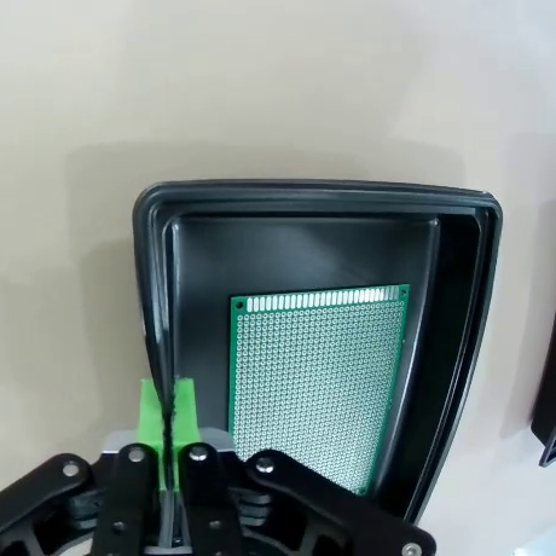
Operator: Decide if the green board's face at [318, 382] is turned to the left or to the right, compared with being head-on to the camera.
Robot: right
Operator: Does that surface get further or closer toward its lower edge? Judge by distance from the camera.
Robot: further
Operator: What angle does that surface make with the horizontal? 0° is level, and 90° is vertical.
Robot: 1 degree
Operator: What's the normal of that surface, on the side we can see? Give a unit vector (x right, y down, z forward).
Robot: x=0.31, y=0.28, z=-0.91
